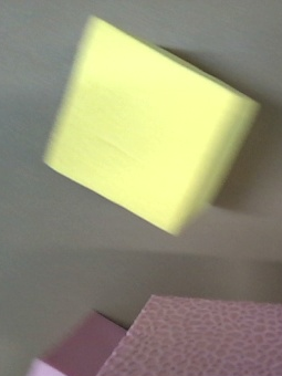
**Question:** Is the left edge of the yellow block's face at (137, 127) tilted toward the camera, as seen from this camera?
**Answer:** No

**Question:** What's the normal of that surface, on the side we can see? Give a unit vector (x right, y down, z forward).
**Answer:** [-0.32, 0.16, -0.93]

